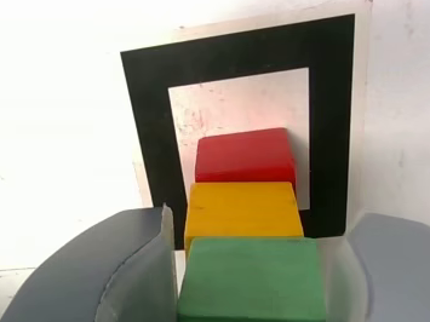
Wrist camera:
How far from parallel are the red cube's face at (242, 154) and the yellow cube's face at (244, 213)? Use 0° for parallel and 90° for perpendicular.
3°
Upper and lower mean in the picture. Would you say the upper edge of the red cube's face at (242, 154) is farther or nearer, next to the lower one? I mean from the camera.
farther
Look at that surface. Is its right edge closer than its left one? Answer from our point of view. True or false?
true
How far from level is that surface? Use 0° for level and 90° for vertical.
87°
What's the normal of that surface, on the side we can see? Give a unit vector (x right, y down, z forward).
(-0.11, -0.89, -0.45)
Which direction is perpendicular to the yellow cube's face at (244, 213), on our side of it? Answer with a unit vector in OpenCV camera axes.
(-0.06, -0.90, -0.43)
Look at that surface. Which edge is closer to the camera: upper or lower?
lower
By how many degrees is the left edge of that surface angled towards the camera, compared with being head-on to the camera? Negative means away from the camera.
-2
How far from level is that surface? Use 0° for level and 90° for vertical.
88°
